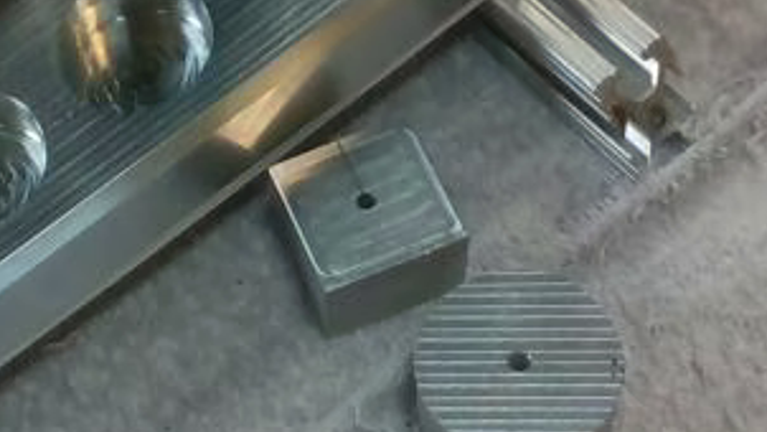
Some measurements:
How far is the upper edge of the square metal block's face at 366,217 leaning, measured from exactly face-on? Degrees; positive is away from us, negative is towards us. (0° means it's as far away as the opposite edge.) 28
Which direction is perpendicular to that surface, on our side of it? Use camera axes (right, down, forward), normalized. x=-0.05, y=-0.47, z=-0.88
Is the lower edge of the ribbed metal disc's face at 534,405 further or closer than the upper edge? closer
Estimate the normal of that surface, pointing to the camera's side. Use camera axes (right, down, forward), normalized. x=-0.07, y=-0.47, z=-0.88
